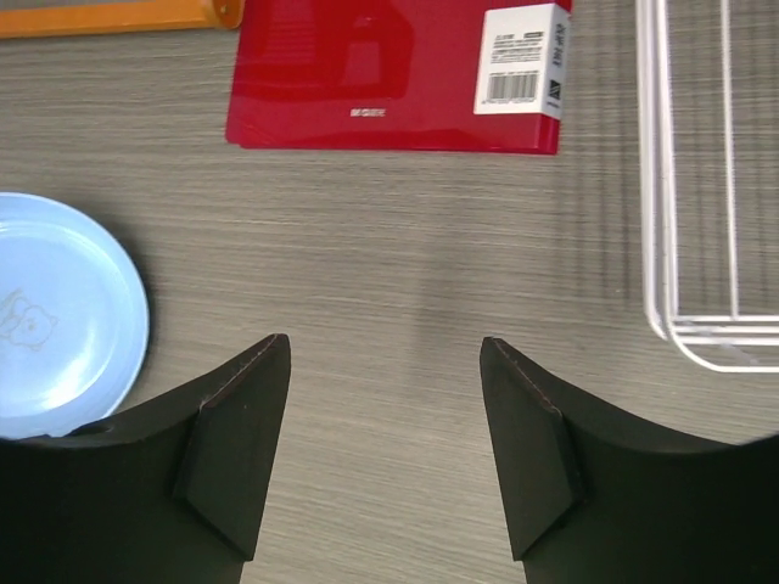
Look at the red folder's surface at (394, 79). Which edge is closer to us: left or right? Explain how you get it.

Normal (right, down, forward): (-0.30, -0.04, -0.95)
Result: Right

